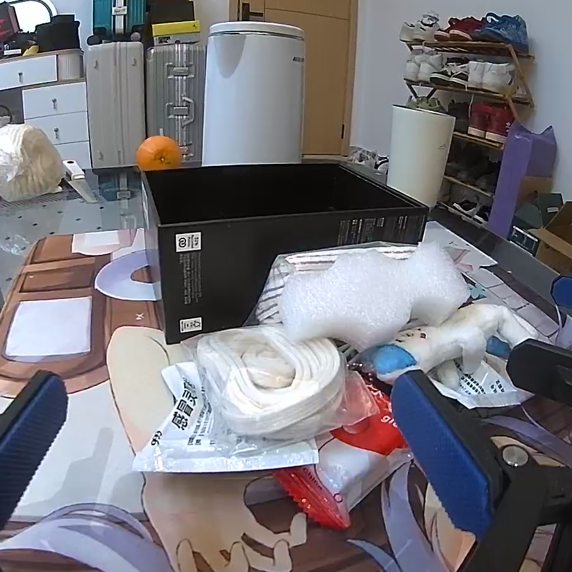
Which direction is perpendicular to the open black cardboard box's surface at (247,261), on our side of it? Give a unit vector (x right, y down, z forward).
(0.40, 0.50, -0.77)
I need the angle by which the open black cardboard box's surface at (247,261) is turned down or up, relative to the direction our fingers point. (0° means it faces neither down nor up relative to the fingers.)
12 deg down
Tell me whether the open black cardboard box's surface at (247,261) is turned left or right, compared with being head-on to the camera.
right
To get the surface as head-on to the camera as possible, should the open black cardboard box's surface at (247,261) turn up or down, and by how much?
turn it 28 deg up
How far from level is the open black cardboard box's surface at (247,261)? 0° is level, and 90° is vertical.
90 deg
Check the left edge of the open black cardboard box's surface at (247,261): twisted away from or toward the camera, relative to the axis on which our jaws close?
toward
